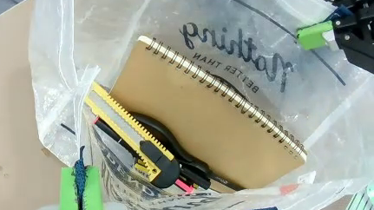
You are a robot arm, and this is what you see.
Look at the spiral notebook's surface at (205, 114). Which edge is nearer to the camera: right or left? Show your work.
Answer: Normal (right, down, forward): (-0.22, 0.66, -0.72)
Result: the right edge
